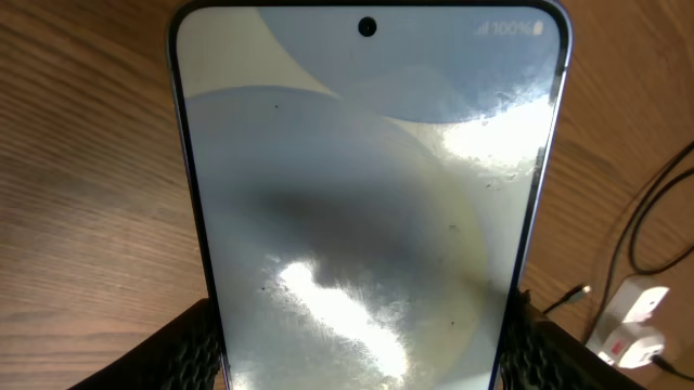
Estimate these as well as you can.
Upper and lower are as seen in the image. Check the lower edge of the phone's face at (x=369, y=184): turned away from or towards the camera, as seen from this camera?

Away.

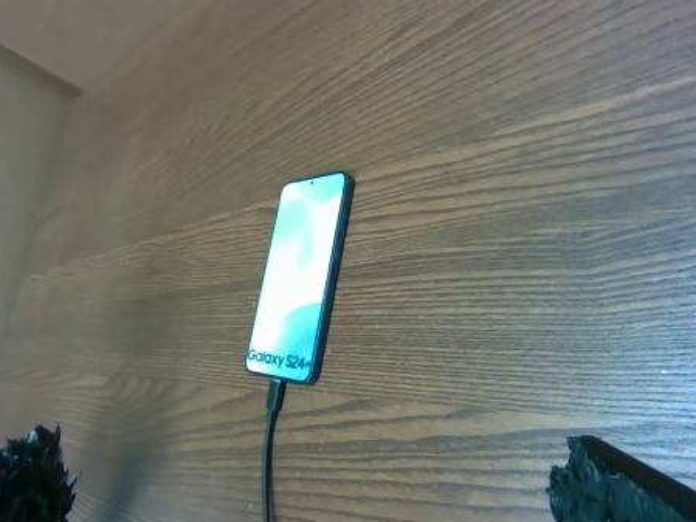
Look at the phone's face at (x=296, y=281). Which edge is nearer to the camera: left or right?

Right.

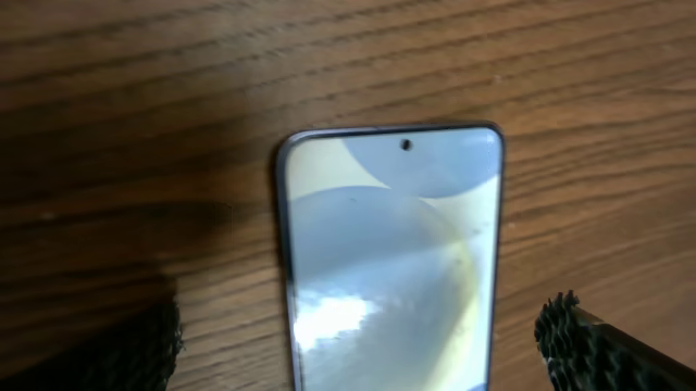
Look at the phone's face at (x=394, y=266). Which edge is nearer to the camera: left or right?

Left.

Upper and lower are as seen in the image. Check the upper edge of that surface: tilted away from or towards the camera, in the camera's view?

Towards.

